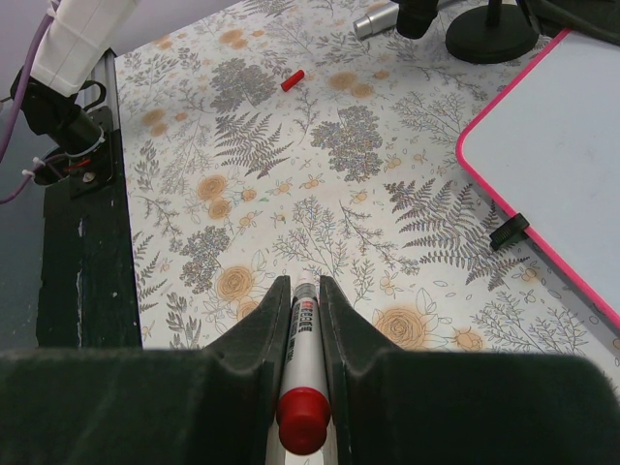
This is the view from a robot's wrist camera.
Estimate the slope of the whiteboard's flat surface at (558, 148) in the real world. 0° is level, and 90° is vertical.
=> 36 deg.
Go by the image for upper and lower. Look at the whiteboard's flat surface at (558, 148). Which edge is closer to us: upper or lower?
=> Lower.
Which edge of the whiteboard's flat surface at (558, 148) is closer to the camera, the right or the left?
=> Right.
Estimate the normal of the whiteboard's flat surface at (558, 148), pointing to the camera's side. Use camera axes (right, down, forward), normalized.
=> (-0.74, -0.23, -0.63)
